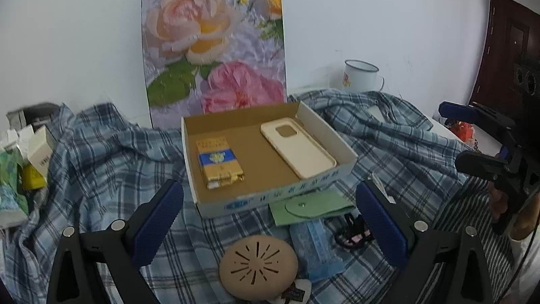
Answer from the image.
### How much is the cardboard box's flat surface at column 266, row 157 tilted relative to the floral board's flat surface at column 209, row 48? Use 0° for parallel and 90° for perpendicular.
70°

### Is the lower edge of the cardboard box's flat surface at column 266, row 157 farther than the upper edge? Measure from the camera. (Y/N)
N

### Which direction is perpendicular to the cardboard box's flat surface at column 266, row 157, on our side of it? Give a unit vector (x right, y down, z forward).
(0.08, -0.72, -0.68)

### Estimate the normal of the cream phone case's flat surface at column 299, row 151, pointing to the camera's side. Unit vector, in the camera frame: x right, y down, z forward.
(0.09, -0.75, -0.66)

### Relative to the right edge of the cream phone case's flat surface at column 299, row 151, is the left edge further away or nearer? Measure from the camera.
Nearer

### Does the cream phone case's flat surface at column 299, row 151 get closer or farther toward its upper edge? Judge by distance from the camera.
Farther

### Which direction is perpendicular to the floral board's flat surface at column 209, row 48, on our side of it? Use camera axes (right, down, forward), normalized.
(0.36, 0.37, -0.86)

